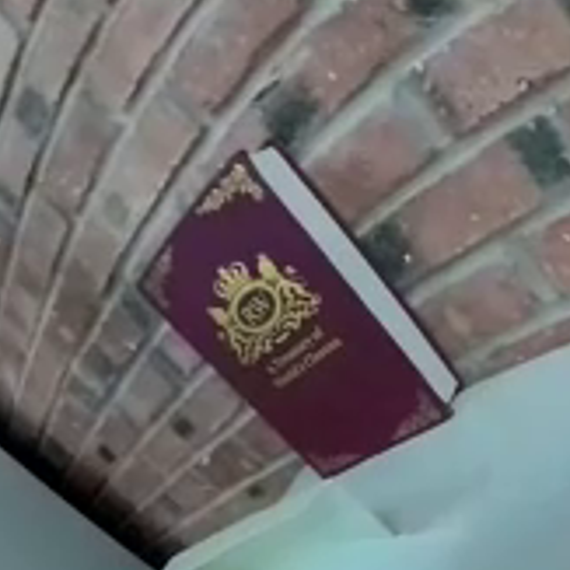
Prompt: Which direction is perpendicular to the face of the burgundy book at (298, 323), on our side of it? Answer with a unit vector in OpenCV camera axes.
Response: (-0.50, 0.40, -0.77)

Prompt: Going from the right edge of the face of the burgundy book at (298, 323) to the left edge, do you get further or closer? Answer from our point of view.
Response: further

